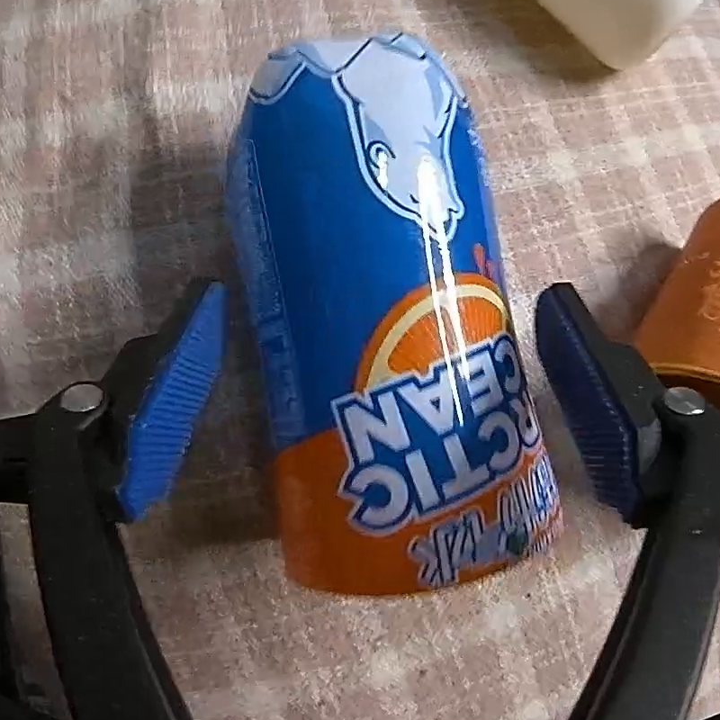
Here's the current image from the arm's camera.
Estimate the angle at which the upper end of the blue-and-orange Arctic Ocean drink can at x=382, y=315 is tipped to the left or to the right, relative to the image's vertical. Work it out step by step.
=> Ends: upper x=330, y=37; lower x=437, y=587
Result: 11° left.
